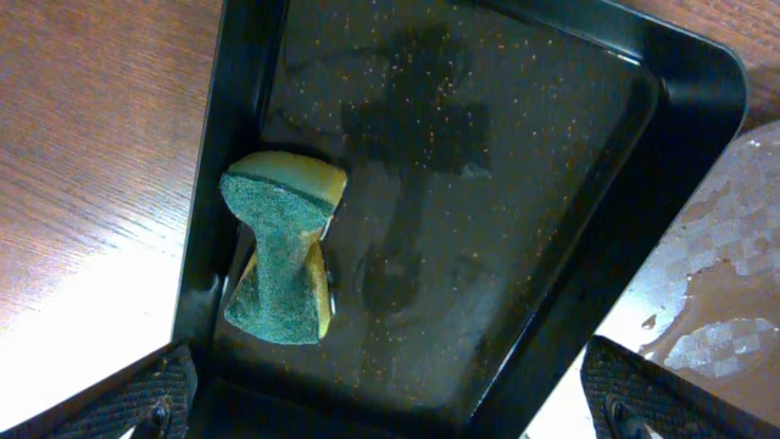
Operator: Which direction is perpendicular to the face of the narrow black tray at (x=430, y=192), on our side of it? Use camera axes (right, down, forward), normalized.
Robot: [-0.06, 0.37, -0.92]
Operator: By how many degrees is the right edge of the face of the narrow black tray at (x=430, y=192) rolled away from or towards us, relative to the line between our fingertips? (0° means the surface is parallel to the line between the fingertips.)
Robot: towards us by 3°
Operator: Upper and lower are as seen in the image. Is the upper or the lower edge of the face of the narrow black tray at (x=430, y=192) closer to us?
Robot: the upper edge
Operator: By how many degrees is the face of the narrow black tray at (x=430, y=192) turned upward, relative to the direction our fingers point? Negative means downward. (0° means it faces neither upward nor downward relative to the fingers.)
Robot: 4
